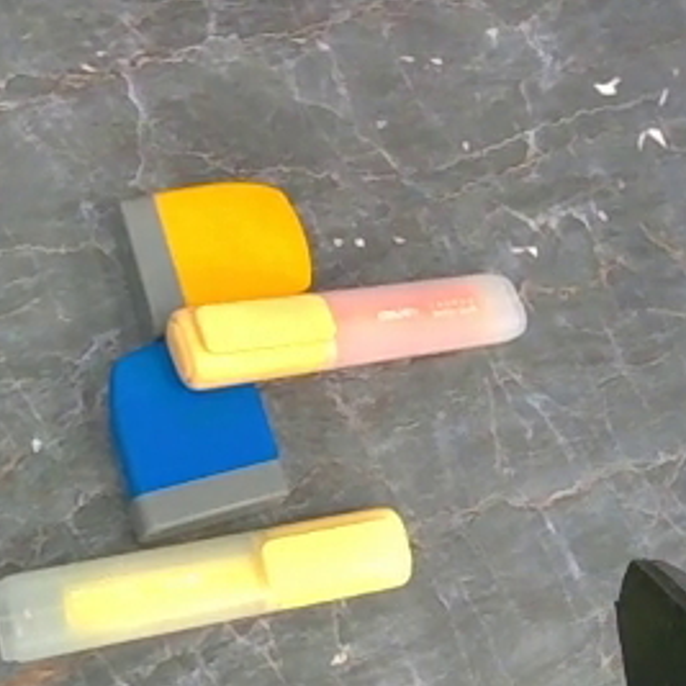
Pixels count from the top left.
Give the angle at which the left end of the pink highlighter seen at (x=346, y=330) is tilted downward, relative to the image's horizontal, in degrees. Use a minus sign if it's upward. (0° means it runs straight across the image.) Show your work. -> Ends: left (x=169, y=354); right (x=524, y=305)
Result: 8
